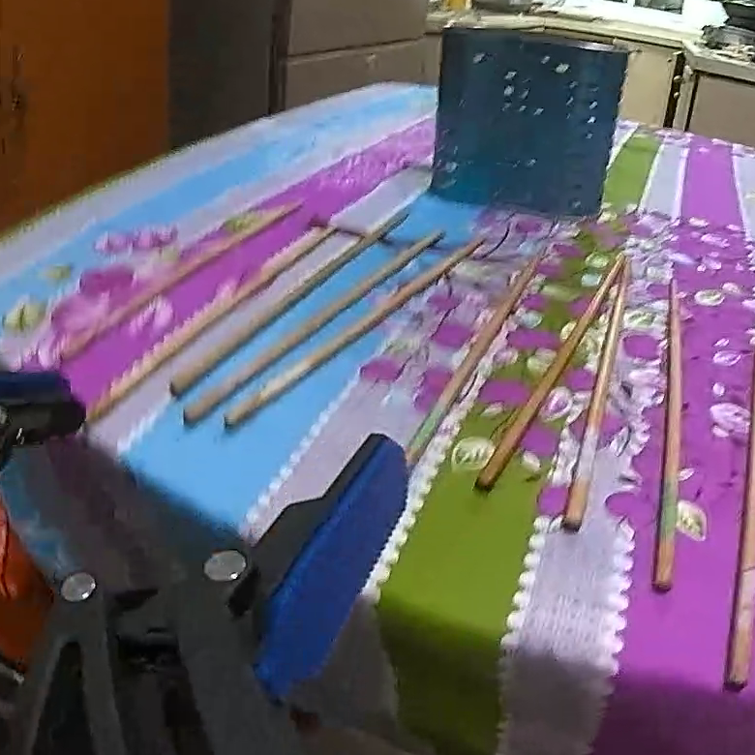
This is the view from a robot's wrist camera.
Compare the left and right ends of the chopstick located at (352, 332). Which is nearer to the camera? Left
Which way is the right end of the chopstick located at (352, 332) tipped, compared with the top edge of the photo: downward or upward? Up
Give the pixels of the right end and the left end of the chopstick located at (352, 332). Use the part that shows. (482, 241) and (226, 427)
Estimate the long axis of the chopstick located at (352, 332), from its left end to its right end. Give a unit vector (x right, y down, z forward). [0.61, -0.51, 0.61]
